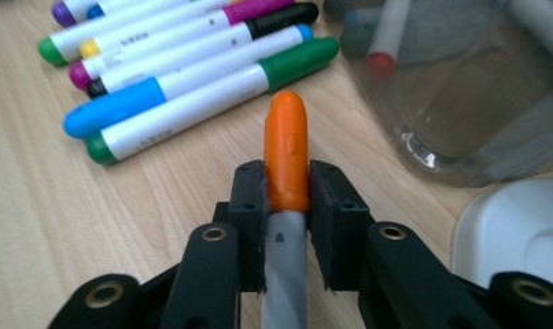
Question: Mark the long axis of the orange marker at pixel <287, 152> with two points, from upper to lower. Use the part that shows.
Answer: <286, 89> and <288, 213>

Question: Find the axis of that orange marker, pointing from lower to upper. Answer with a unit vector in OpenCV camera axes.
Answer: x=0.00, y=-0.90, z=0.43

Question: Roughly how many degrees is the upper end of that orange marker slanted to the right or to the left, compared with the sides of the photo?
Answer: left by 1 degree

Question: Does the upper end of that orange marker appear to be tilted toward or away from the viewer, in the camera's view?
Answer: away

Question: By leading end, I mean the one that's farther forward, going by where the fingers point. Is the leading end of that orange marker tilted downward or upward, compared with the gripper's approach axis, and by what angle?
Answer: up by 47 degrees

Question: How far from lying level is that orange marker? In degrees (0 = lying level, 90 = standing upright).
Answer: 4 degrees

